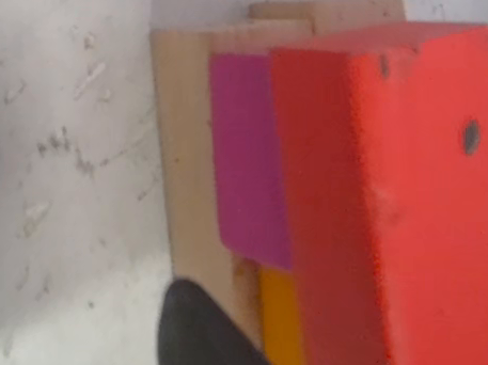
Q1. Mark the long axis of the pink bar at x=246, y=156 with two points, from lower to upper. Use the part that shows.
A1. x=259, y=268 and x=235, y=52

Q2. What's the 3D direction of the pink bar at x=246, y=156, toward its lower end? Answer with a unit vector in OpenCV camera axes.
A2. (0.05, 0.98, 0.19)

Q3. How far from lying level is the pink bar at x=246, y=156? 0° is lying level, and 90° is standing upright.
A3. 2 degrees

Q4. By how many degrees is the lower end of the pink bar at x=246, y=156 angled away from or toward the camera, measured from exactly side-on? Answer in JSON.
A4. {"direction": "away", "degrees": 9}

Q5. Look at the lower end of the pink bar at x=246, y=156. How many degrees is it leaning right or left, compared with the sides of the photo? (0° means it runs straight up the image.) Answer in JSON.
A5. {"direction": "right", "degrees": 6}

